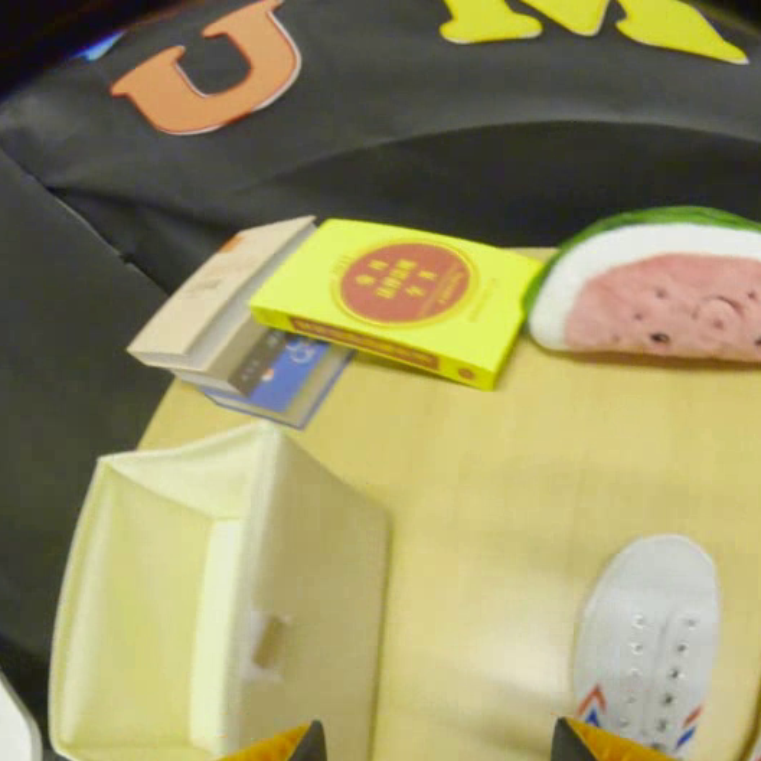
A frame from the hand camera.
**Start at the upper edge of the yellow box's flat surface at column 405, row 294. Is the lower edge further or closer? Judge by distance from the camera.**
closer

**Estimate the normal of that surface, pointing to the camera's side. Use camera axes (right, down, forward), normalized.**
[-0.15, -0.50, -0.85]

